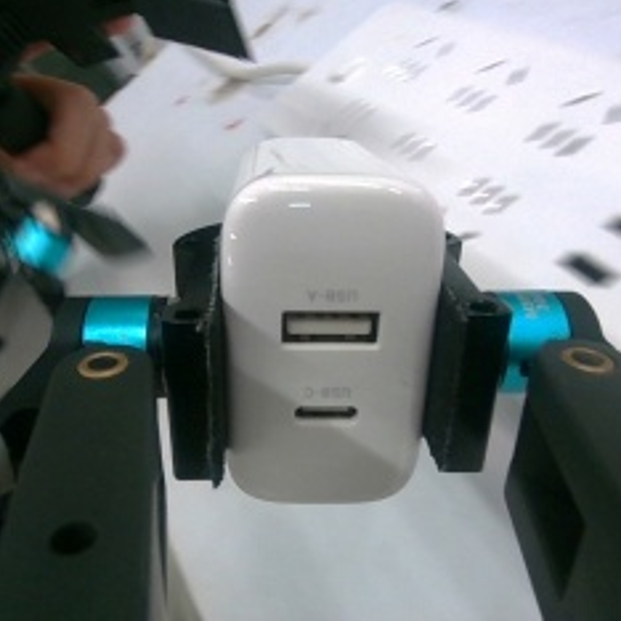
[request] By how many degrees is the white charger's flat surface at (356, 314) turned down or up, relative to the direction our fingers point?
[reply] 3° down
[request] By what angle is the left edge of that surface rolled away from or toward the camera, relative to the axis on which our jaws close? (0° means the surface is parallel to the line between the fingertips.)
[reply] 1° away from the camera
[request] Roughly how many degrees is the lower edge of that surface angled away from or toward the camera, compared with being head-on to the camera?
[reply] 22° away from the camera
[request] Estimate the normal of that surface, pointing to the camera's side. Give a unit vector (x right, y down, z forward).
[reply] x=0.06, y=0.37, z=-0.93
